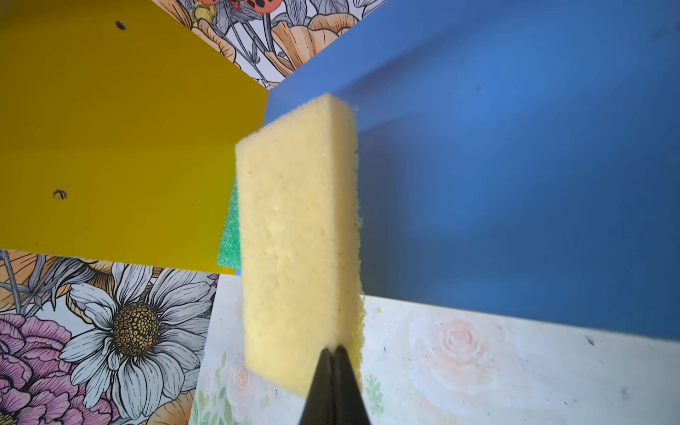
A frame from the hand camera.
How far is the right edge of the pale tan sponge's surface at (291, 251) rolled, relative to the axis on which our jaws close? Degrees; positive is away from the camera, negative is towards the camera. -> -37
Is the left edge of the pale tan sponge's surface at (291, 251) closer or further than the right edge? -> Further.
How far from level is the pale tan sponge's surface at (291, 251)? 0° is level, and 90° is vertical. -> 13°.
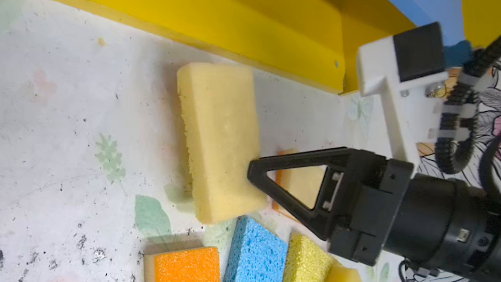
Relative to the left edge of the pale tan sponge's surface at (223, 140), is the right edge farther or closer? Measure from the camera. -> Farther.
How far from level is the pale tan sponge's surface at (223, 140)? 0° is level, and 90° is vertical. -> 3°.
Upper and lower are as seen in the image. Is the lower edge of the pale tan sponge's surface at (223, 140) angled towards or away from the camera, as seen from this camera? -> Towards.
